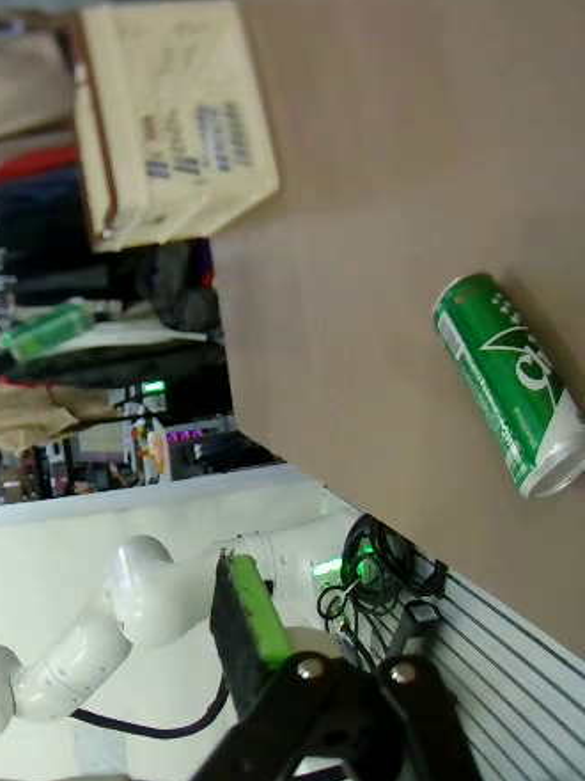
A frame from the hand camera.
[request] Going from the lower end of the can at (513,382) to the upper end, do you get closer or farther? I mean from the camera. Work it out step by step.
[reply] Ends: upper (452,283); lower (565,486)
Axis, lower to upper (right, down, forward): [-0.30, -0.77, 0.57]
Result: farther
